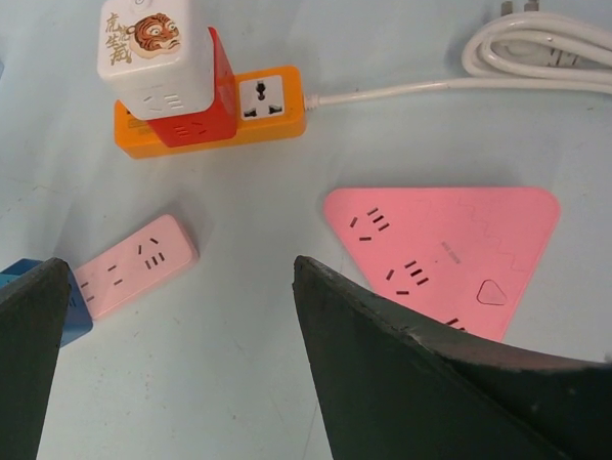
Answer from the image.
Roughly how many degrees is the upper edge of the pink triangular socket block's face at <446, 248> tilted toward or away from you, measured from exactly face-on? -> 4° away from me
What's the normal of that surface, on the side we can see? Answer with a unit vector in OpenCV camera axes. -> (-0.20, -0.10, -0.97)
